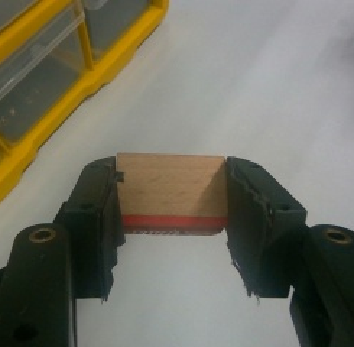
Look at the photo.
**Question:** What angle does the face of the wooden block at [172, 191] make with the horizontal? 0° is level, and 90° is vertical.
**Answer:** 12°

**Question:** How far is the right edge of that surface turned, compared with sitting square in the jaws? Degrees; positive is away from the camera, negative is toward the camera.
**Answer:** 1

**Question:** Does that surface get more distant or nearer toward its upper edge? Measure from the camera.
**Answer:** more distant

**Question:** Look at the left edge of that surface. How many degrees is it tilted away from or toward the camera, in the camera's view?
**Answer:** toward the camera by 6°

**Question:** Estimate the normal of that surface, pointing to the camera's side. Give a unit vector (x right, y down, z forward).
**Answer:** [0.12, -0.25, -0.96]

